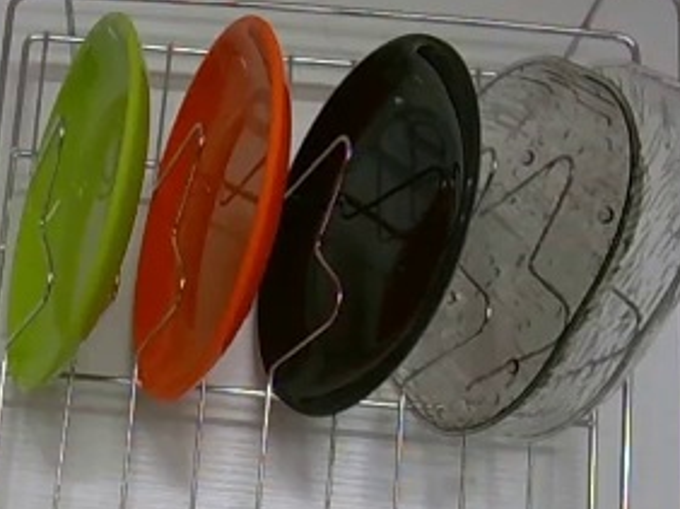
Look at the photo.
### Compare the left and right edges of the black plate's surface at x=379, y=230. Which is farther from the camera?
left

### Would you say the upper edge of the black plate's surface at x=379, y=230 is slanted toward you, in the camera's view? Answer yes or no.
no

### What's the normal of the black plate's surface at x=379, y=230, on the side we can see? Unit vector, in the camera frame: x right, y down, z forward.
(-0.80, -0.28, -0.53)

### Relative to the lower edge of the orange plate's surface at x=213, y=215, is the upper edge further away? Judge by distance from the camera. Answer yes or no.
yes

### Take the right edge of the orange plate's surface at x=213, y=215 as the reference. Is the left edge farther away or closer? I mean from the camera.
farther away

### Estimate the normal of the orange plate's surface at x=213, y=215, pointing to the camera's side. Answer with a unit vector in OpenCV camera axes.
(-0.85, -0.25, -0.46)

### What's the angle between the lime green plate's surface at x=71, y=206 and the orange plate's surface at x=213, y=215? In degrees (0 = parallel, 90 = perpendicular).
5 degrees

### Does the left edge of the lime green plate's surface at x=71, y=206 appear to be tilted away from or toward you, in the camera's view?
away

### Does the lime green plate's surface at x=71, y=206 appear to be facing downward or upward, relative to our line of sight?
up

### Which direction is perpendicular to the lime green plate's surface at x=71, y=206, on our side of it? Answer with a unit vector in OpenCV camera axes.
(-0.81, -0.28, -0.52)

